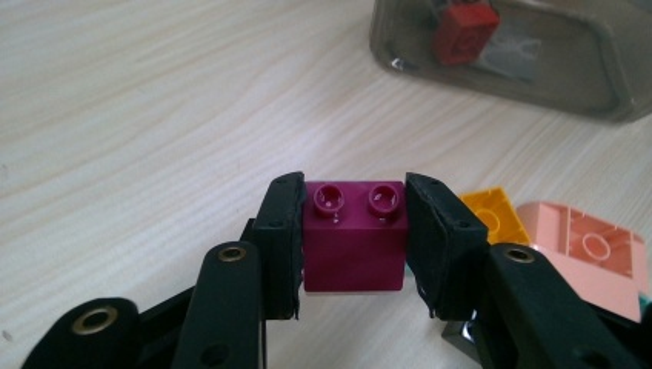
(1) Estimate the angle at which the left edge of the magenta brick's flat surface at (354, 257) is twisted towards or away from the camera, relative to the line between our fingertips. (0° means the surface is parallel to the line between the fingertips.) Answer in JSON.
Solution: {"direction": "none", "degrees": 0}
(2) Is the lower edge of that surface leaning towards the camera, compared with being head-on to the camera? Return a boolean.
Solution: False
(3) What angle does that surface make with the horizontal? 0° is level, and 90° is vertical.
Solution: 44°
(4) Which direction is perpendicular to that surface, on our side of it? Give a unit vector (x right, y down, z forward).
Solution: (-0.01, 0.28, -0.96)
